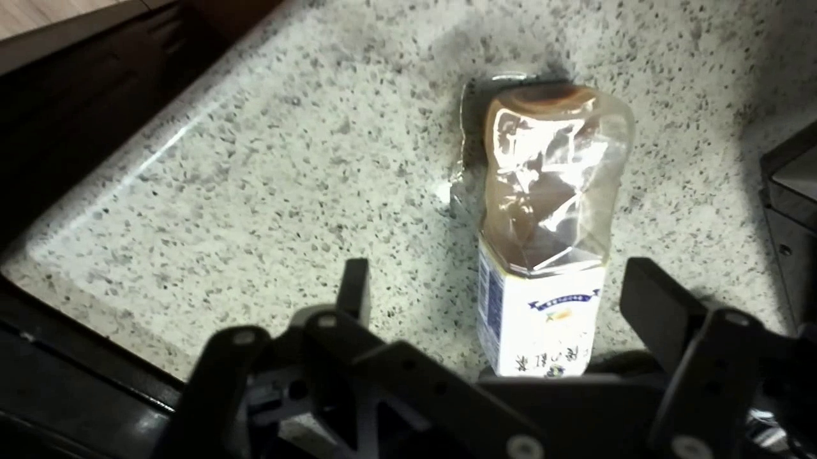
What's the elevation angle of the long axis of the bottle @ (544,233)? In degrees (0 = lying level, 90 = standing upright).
8 degrees
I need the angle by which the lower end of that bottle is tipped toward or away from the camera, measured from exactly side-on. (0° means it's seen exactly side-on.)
24 degrees away
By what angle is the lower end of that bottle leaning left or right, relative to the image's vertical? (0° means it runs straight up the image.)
6 degrees left
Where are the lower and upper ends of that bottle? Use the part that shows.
(529,381) and (560,83)
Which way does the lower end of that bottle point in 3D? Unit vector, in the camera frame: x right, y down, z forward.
x=0.02, y=0.93, z=0.38
